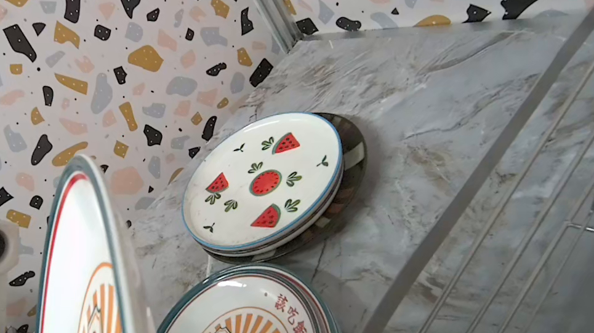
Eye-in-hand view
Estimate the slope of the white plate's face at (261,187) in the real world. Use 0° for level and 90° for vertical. 4 deg.
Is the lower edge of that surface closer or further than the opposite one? Closer.
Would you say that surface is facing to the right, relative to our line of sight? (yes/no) No.
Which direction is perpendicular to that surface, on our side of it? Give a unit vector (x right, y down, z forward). (-0.37, -0.70, -0.61)
